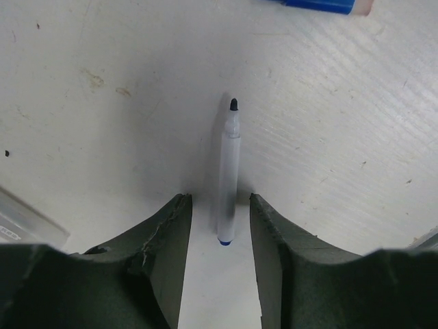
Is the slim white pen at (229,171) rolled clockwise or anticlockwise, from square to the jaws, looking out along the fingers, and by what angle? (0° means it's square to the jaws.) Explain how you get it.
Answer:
Ends: upper (233,98); lower (224,245)
Axis, lower to upper (right, down, forward): (0.04, -0.86, -0.52)
Fingers: (0.01, -0.76, 0.65)
Result: Clockwise by 2 deg
